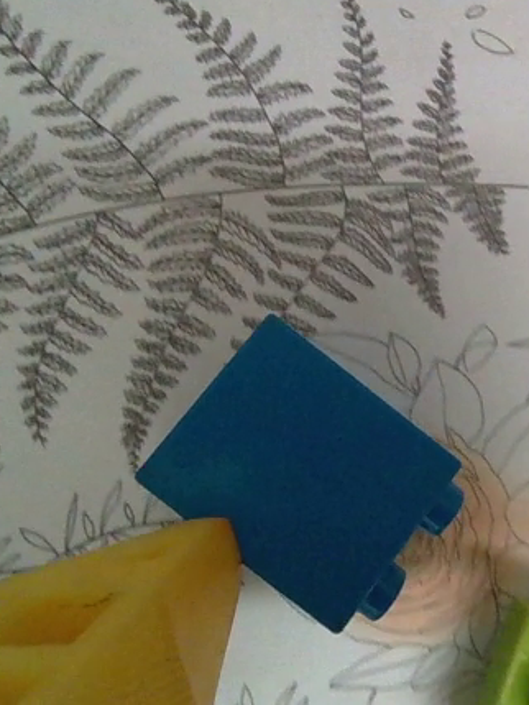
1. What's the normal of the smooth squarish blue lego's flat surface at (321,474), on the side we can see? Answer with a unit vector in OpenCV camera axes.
[-0.18, 0.05, -0.98]
